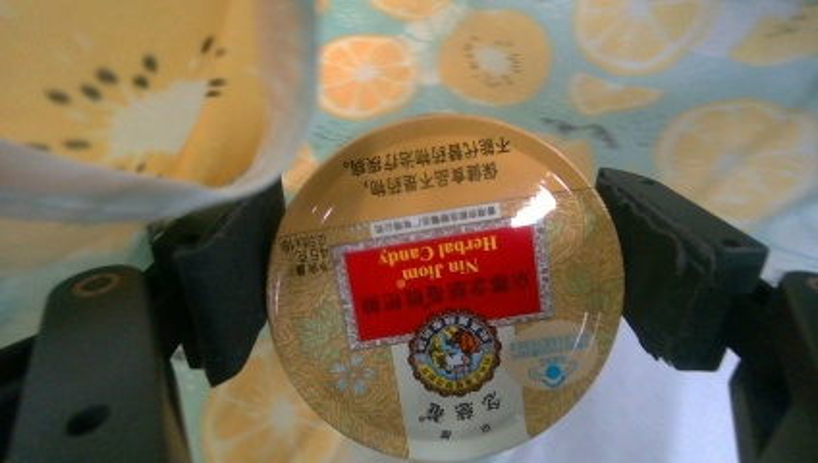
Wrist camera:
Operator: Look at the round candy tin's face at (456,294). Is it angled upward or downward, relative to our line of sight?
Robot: down
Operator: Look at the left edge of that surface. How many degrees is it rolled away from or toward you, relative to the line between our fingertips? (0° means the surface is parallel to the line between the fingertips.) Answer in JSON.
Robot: {"direction": "none", "degrees": 0}
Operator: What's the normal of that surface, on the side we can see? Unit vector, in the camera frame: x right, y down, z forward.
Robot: (0.01, 0.10, -0.99)
